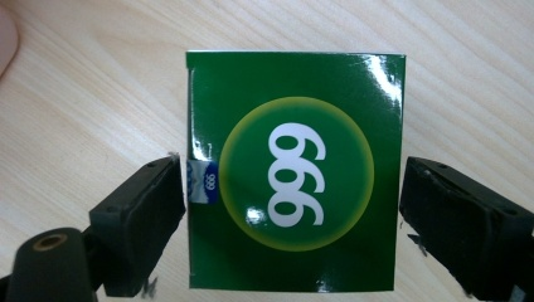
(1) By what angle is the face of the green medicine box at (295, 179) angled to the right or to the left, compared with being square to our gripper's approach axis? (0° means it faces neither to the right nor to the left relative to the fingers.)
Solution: 2° left.
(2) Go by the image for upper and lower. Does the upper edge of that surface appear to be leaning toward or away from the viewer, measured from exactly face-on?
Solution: Toward.
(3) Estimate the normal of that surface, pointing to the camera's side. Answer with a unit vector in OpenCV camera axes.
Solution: (-0.02, 0.10, -0.99)
